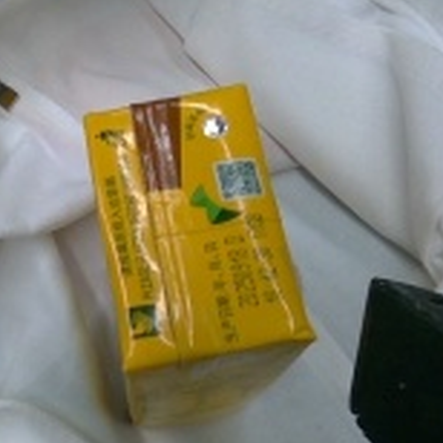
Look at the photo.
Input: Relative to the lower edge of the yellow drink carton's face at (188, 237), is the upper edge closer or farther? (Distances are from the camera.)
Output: Farther
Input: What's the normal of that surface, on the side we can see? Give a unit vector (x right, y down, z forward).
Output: x=0.10, y=-0.40, z=-0.91
